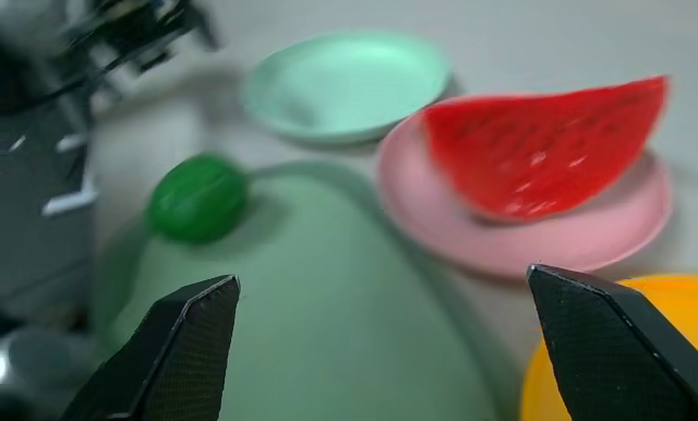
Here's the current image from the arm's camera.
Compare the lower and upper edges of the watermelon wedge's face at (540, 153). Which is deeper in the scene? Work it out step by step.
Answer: Normal (right, down, forward): x=0.05, y=0.29, z=-0.96
Result: lower
